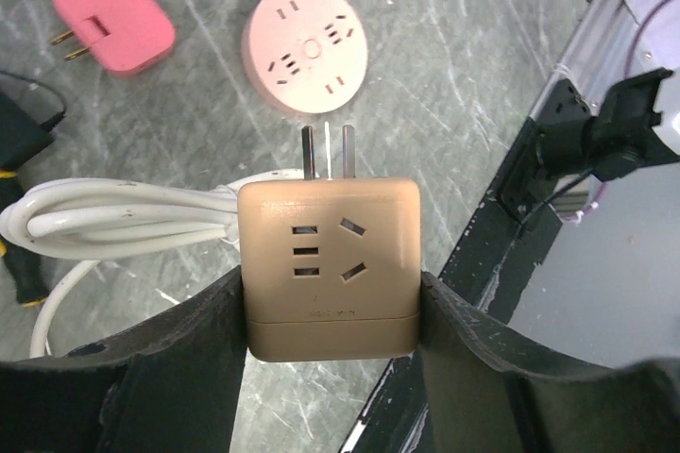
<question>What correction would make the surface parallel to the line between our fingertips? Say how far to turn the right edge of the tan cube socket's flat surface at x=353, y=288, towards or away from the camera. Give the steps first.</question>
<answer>Normal (right, down, forward): [0.00, 0.14, -0.99]
Line between the fingertips: [1.00, 0.01, -0.04]
Result: turn it 2 deg towards the camera</answer>
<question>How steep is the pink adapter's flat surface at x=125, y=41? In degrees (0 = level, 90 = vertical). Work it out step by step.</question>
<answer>Normal (right, down, forward): [0.43, 0.01, -0.90]
Up: [0.43, -0.01, -0.90]
Result: 1 deg</answer>
